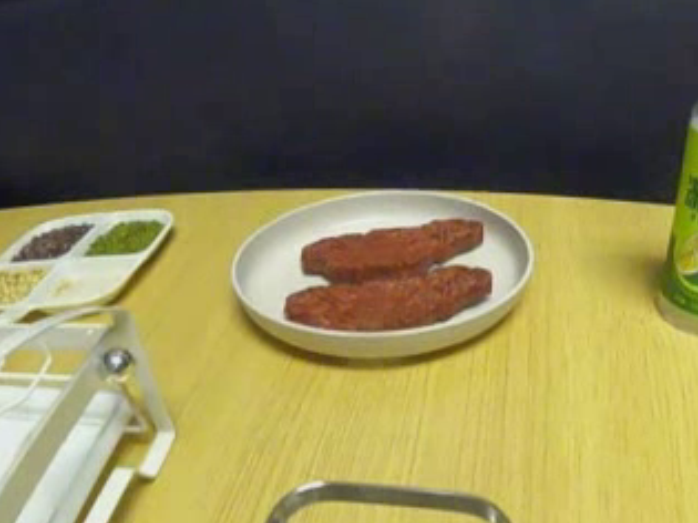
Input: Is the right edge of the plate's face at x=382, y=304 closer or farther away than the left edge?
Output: Closer.
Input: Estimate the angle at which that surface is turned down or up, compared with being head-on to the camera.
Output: Up by 54 deg.
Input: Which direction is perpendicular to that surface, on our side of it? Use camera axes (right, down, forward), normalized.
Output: [-0.14, -0.84, -0.52]
